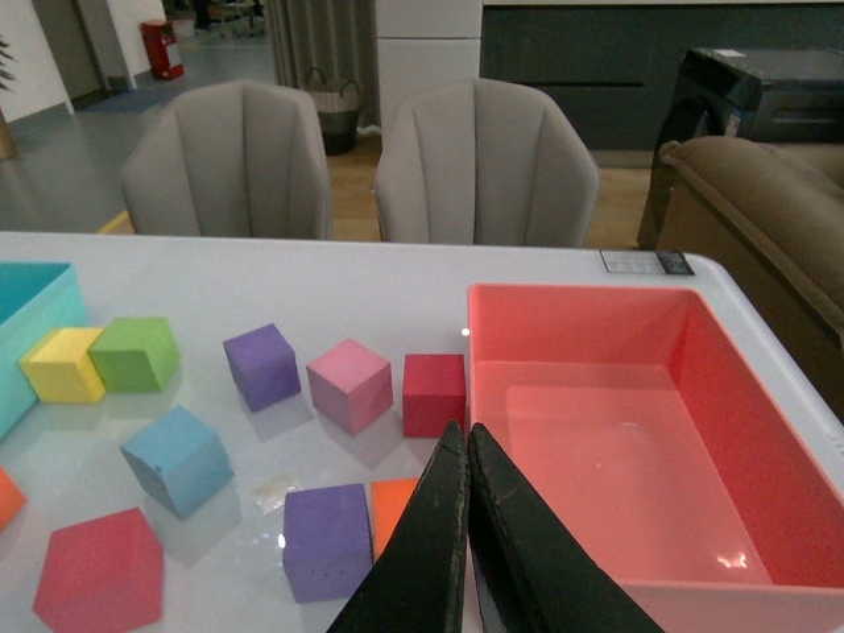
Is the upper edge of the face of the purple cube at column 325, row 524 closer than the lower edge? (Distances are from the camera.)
No.
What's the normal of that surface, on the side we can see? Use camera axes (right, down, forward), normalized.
(-0.04, -0.79, -0.61)
